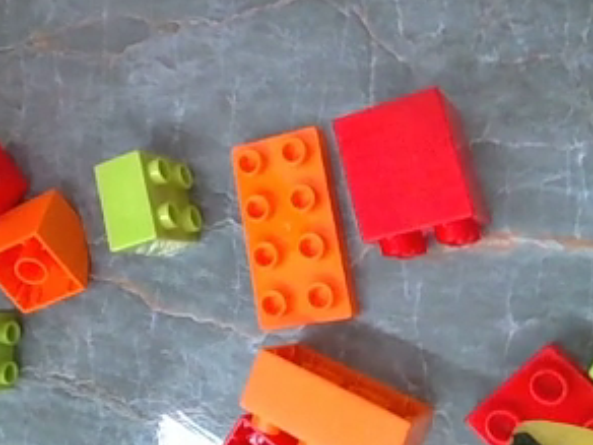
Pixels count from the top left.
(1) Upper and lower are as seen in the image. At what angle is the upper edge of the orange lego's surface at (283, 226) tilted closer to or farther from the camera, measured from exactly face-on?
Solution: farther from the camera by 5 degrees
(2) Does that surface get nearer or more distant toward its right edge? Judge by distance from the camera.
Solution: nearer
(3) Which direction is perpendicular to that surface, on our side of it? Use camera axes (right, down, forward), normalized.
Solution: [-0.33, -0.08, -0.94]
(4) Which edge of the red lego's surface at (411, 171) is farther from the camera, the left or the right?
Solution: the left edge
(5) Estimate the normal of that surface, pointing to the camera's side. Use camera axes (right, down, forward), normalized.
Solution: [-0.36, -0.08, -0.93]
